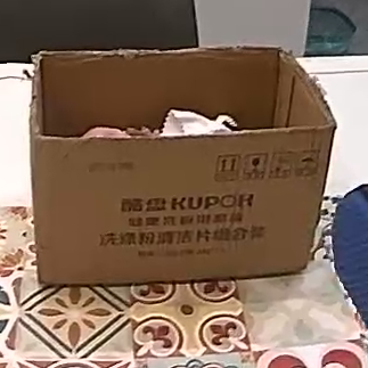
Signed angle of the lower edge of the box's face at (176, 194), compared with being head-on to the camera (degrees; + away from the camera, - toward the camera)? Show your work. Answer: Normal (right, down, forward): (0.14, 0.59, -0.79)
Result: 38
